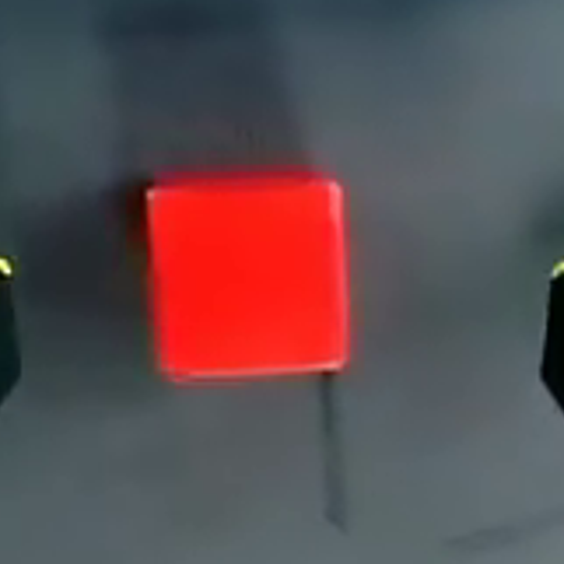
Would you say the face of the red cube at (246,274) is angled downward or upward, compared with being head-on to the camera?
Down

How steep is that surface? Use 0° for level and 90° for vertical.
0 degrees

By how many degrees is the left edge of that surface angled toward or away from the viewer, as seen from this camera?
Toward by 3 degrees

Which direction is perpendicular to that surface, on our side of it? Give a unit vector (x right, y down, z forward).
(0.10, 0.23, -0.97)

